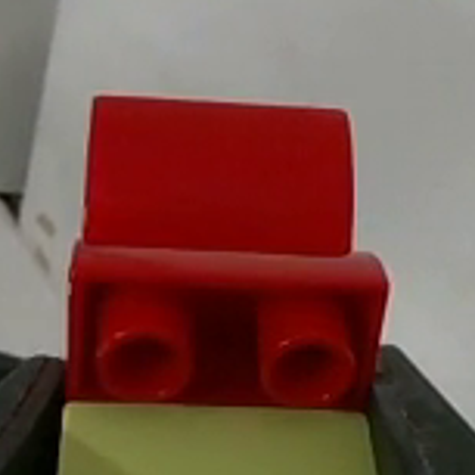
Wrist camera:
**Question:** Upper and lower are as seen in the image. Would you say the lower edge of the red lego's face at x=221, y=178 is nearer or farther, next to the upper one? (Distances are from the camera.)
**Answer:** Nearer

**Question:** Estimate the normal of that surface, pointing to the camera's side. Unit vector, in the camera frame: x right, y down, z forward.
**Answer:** (0.02, -0.48, -0.87)

